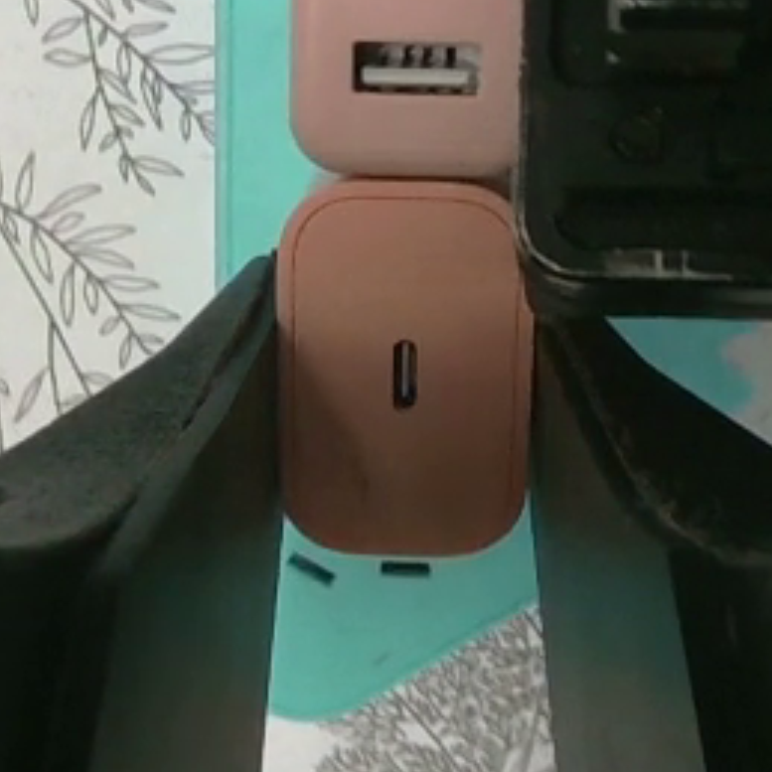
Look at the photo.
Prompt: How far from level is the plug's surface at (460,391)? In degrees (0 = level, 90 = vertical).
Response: 10°

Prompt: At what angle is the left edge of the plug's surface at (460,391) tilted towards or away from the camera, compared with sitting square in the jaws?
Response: Towards by 5°

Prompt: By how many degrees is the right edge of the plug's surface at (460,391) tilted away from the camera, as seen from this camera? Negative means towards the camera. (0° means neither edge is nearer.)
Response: 7

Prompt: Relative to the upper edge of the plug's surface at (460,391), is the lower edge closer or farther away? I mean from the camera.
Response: Farther away

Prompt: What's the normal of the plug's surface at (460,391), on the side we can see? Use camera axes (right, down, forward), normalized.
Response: (0.06, 0.27, -0.96)

